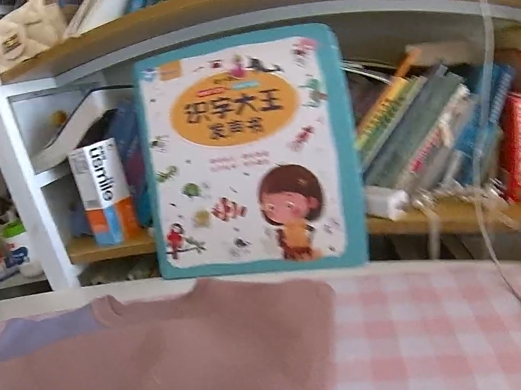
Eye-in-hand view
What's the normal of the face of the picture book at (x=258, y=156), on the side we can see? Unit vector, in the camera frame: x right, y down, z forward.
(-0.20, -0.03, -0.98)
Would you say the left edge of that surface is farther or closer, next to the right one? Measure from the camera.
Farther
